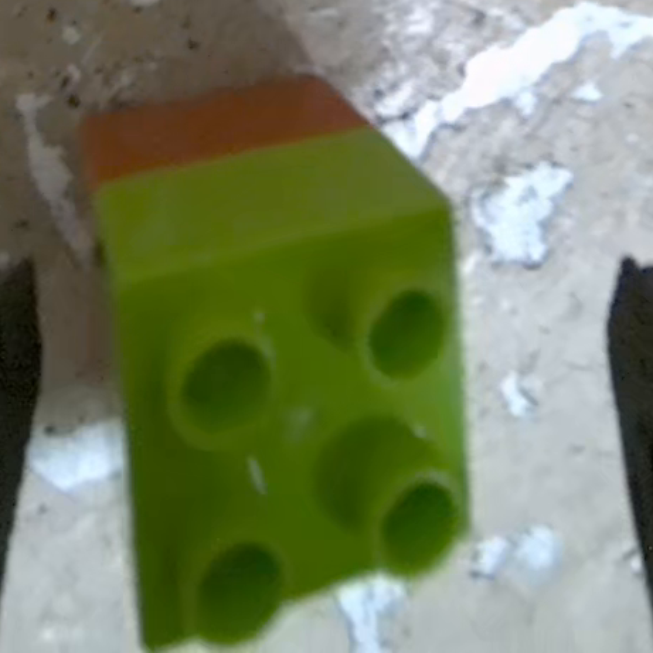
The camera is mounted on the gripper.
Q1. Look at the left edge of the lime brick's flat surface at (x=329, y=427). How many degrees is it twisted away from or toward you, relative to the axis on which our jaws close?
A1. toward by 15 degrees

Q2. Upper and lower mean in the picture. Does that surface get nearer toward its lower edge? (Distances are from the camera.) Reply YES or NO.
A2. NO

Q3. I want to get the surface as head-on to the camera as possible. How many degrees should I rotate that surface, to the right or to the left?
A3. turn it left by 16 degrees

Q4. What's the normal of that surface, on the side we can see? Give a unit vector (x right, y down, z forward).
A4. x=0.24, y=0.39, z=-0.89

